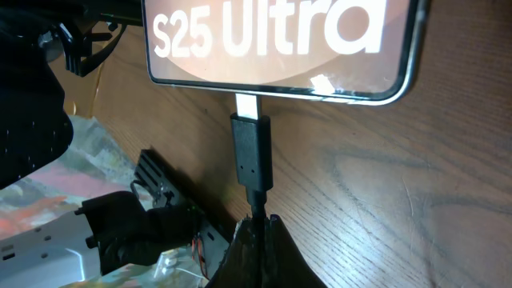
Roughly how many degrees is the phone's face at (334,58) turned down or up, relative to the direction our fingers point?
up by 8°
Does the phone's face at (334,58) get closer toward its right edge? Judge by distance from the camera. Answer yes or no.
yes
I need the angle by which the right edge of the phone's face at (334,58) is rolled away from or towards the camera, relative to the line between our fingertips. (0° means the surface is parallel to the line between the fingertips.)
towards the camera by 27°
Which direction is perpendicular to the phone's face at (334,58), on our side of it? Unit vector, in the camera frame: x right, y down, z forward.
(-0.45, 0.25, -0.85)
